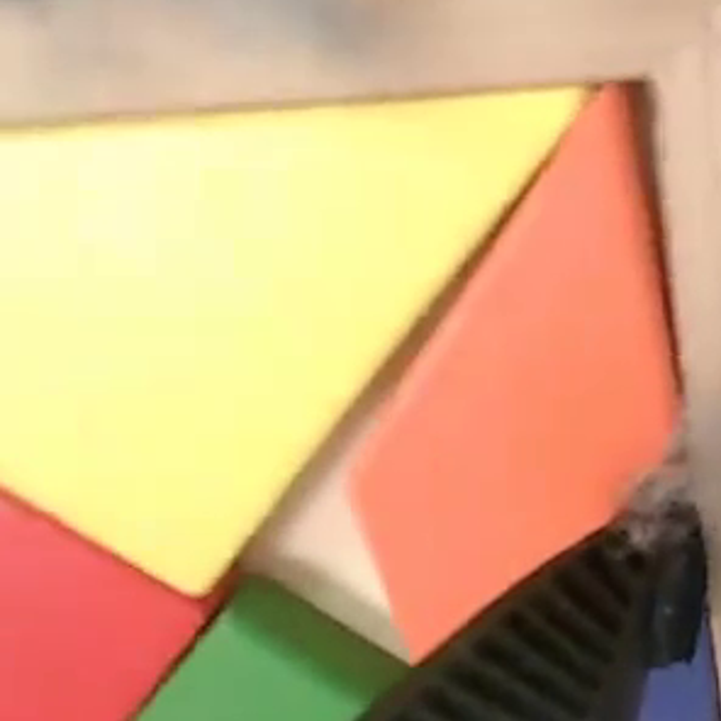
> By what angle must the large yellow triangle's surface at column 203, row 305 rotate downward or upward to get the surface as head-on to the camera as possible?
turn it up by 26 deg
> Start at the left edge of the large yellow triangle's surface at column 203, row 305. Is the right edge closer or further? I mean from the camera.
closer
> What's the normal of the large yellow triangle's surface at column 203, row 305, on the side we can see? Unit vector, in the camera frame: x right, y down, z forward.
[-0.33, 0.44, -0.84]
